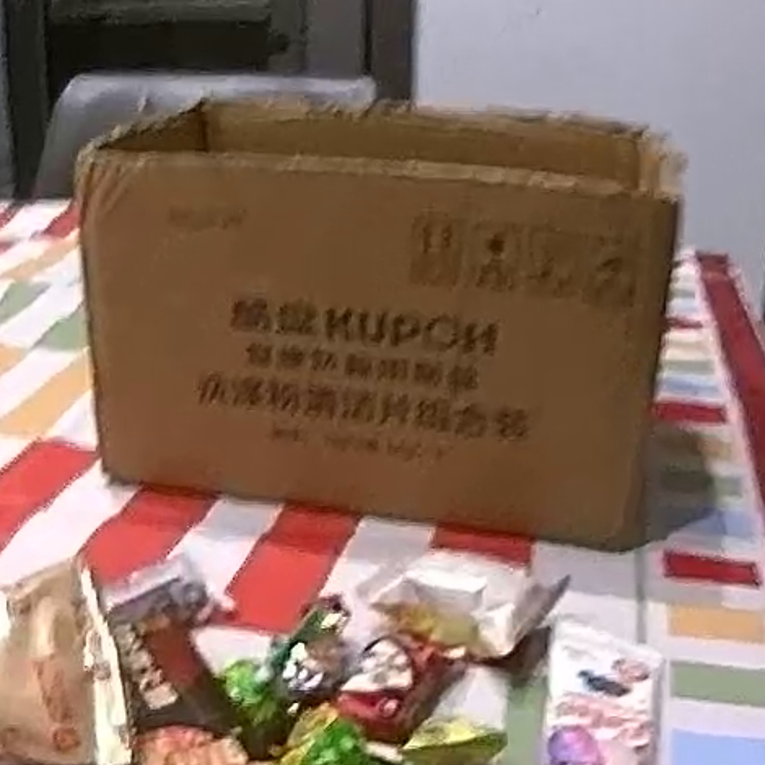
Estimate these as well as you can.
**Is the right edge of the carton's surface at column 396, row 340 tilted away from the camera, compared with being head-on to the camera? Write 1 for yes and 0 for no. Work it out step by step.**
Normal (right, down, forward): (-0.20, 0.43, -0.88)
Result: 0

